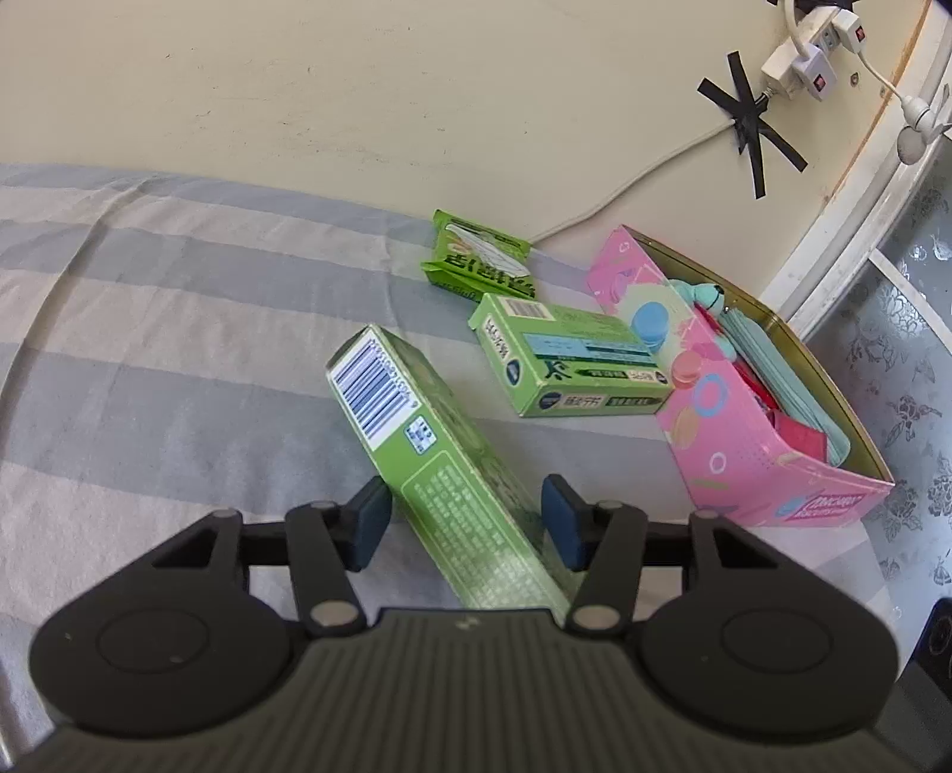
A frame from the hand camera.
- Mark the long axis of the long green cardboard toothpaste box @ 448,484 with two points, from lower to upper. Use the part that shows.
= 550,626 and 352,336
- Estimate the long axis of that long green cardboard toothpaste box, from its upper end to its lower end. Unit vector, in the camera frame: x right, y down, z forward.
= x=0.57, y=0.74, z=-0.36
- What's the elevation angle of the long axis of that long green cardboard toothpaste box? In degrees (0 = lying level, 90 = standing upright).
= 4°.
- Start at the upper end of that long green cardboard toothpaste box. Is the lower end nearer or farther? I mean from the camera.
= Nearer.
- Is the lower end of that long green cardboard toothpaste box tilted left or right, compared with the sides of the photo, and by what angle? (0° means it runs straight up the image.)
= 34° right.
